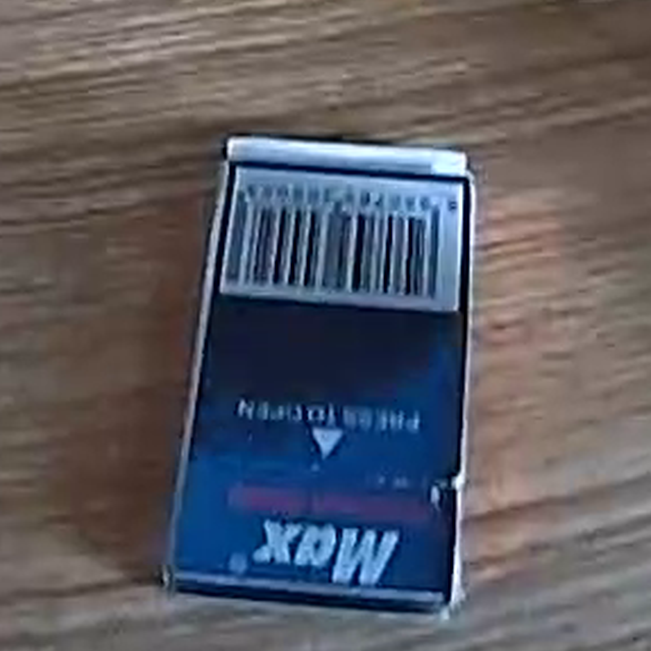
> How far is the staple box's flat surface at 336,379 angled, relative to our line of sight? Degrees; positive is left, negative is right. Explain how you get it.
Normal (right, down, forward): x=0.02, y=-0.40, z=-0.91
Result: -2
